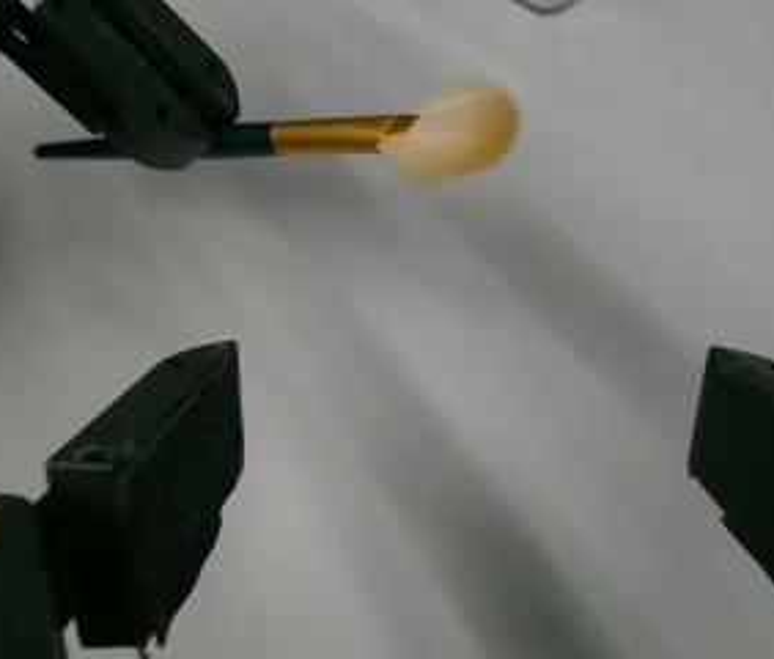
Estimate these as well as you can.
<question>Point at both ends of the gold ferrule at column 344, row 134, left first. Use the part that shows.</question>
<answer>column 271, row 141 and column 416, row 127</answer>
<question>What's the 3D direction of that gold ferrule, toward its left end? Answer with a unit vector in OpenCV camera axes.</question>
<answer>[-0.84, -0.09, 0.54]</answer>
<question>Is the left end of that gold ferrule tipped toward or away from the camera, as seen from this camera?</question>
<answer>away</answer>
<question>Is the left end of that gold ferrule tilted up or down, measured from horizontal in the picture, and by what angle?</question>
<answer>down by 5 degrees</answer>
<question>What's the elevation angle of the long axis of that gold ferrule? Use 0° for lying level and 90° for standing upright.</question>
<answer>13 degrees</answer>
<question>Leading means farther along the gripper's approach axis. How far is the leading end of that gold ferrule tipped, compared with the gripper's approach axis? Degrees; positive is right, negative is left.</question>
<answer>-59</answer>
